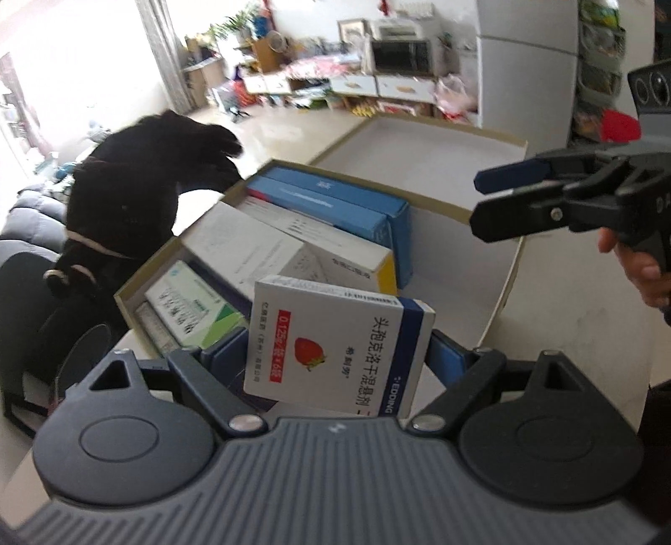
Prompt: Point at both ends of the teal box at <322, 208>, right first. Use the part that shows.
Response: <396, 235> and <248, 183>

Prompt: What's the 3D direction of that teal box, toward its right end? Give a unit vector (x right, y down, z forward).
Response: [0.77, 0.38, -0.51]

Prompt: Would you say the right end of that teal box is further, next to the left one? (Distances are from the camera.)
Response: no

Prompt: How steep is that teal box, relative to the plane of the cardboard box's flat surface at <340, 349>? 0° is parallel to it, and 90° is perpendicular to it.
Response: 30 deg

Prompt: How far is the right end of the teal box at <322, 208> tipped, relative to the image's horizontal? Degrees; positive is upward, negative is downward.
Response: -19

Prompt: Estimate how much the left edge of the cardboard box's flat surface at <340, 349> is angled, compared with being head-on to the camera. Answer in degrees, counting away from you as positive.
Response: 2

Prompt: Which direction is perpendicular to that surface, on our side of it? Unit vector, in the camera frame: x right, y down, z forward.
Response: [-0.05, 0.06, -1.00]

